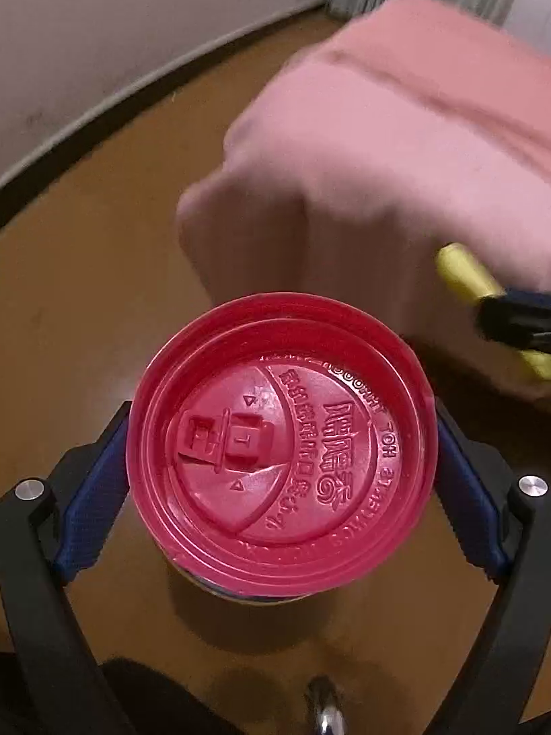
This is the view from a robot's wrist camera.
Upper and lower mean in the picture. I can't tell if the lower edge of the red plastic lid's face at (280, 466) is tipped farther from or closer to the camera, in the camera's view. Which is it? Closer to the camera.
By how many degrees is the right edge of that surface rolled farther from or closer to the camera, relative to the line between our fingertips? Closer to the camera by 3°.
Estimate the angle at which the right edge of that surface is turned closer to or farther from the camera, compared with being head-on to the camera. Closer to the camera by 1°.
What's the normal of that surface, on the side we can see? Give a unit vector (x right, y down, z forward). x=-0.04, y=-0.46, z=-0.89
